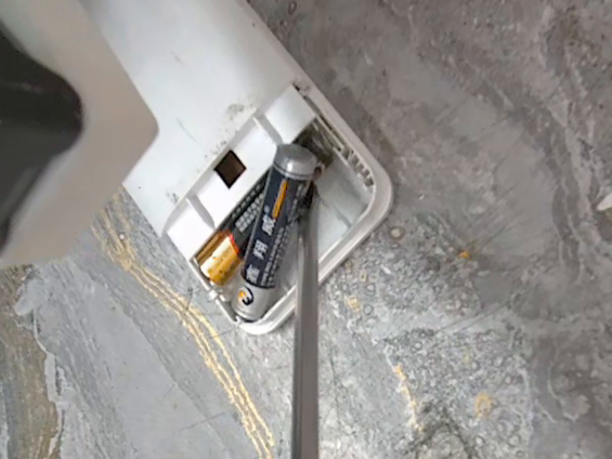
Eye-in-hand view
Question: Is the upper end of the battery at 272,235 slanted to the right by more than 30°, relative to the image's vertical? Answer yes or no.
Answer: no

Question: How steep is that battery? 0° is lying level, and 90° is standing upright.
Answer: 15°

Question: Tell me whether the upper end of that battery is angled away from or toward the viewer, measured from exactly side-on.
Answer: toward

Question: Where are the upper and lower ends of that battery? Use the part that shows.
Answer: 298,145 and 247,321

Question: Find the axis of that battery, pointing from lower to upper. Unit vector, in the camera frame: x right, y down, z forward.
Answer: [0.30, -0.89, -0.33]

